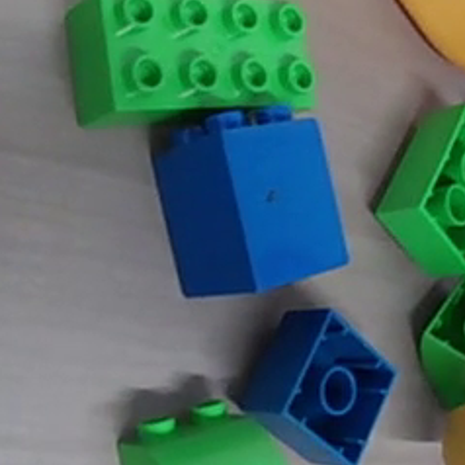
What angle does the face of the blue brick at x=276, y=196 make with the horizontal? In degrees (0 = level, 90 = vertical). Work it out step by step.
Normal (right, down, forward): x=0.63, y=-0.14, z=-0.76
Up: x=0.61, y=-0.13, z=-0.78
Result: 2°.
